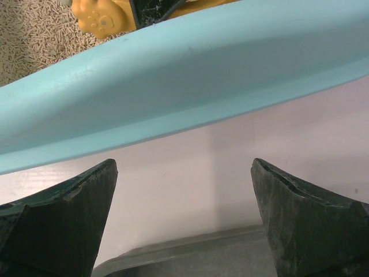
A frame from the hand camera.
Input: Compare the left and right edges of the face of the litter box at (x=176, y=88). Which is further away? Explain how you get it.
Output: Normal (right, down, forward): (0.26, 0.93, -0.27)
Result: the right edge
